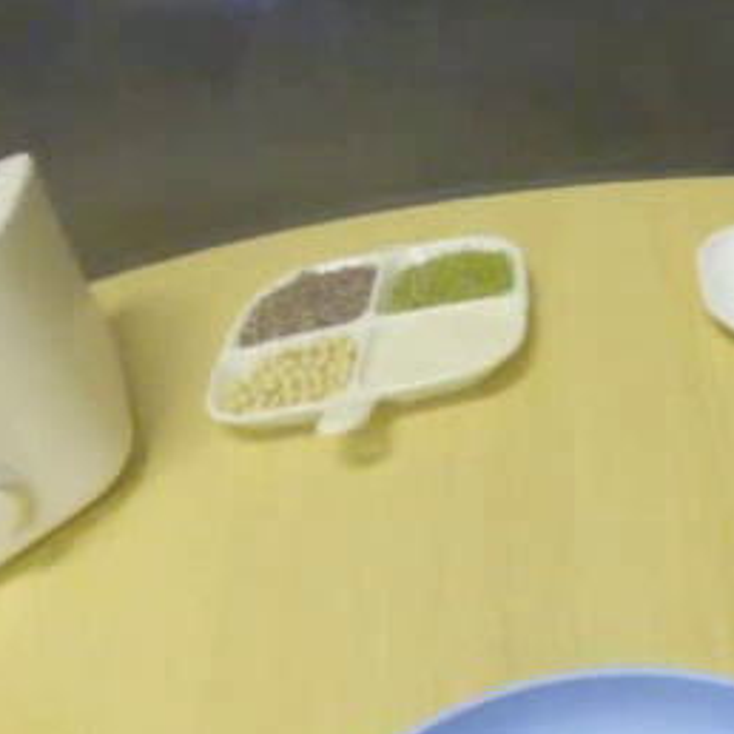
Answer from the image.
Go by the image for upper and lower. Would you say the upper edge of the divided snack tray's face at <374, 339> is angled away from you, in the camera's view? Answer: yes
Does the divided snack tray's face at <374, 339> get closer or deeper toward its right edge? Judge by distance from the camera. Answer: closer
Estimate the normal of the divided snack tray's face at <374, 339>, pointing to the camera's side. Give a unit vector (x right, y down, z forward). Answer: x=-0.22, y=-0.78, z=-0.58
